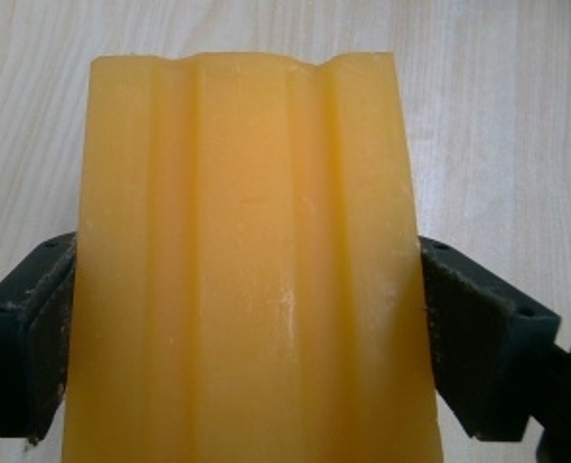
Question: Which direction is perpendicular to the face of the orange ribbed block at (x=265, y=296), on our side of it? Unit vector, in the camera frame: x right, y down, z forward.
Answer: [0.19, -0.25, -0.95]

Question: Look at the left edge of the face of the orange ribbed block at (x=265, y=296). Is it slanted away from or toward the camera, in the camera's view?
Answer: Toward

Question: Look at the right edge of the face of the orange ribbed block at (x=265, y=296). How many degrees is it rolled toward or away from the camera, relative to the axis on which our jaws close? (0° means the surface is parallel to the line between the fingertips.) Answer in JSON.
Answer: {"direction": "none", "degrees": 0}

